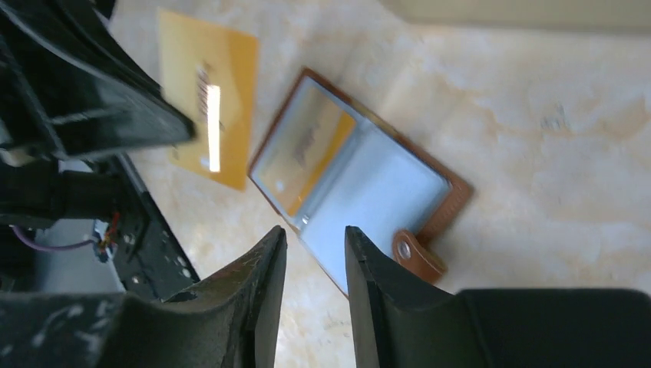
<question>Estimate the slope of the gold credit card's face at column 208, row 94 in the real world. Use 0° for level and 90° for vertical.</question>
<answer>38 degrees.</answer>
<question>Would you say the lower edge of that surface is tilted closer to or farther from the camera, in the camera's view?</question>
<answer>Farther from the camera.</answer>
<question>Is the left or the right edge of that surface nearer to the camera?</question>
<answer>The right edge.</answer>
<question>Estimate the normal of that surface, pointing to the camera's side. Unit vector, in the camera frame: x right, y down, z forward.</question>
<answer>(-0.30, 0.49, -0.82)</answer>
